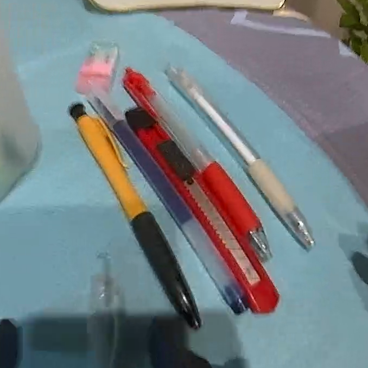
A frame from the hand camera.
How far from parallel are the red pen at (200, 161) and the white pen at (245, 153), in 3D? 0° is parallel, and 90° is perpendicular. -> 2 deg
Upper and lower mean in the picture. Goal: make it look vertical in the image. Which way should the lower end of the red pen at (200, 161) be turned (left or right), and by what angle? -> Turn it 38 deg left
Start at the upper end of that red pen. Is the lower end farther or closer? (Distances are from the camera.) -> Closer
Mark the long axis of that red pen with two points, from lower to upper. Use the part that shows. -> (268, 258) and (123, 70)
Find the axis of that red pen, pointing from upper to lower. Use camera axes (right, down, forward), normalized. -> [0.50, 0.72, -0.48]
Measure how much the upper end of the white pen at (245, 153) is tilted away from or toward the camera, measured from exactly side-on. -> 29 deg away
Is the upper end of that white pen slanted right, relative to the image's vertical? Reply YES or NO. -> NO
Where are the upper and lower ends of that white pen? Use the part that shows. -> (168, 67) and (310, 247)
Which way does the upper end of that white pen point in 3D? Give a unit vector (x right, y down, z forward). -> [-0.48, -0.74, 0.46]
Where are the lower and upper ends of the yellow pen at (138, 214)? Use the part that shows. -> (194, 329) and (76, 102)
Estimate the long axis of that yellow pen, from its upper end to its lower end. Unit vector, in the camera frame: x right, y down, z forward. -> [0.47, 0.74, -0.47]
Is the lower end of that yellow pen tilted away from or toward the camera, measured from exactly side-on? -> Toward
